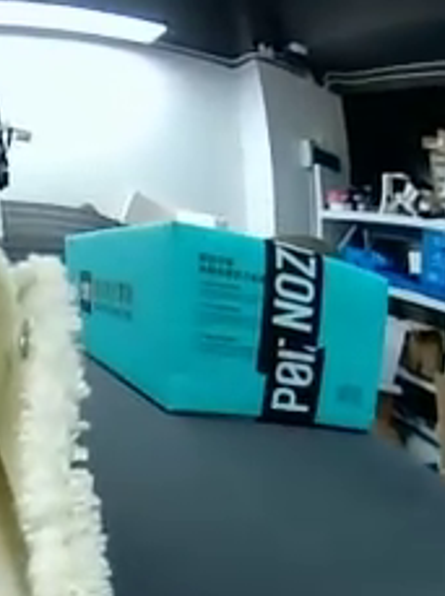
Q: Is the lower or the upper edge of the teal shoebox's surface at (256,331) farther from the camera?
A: lower
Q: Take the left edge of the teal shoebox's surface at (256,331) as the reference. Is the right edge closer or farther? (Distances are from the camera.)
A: farther
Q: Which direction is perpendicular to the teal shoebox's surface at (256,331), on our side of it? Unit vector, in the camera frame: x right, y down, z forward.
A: (0.46, 0.10, -0.88)
